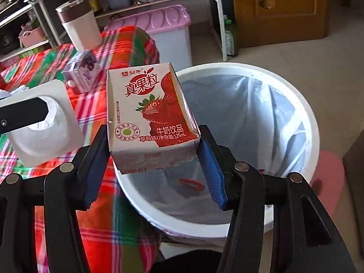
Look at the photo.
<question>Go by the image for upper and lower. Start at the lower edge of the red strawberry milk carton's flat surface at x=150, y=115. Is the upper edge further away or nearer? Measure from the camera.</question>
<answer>further away</answer>
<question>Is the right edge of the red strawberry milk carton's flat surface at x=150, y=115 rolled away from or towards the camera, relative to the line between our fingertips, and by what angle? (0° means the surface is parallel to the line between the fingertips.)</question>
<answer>2 degrees towards</answer>
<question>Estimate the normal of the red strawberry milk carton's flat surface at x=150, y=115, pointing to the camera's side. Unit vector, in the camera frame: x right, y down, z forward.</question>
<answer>x=0.09, y=-0.47, z=-0.88</answer>
